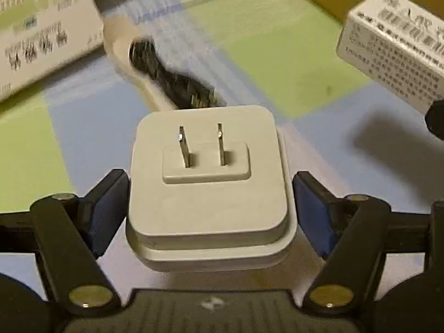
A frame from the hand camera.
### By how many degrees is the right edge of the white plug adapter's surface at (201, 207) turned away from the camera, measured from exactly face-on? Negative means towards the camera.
-7

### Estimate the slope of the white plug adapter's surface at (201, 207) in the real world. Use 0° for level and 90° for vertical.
5°

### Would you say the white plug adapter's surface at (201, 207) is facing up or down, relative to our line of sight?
up

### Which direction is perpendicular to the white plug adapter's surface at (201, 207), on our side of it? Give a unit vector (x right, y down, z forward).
x=-0.07, y=-0.62, z=-0.78

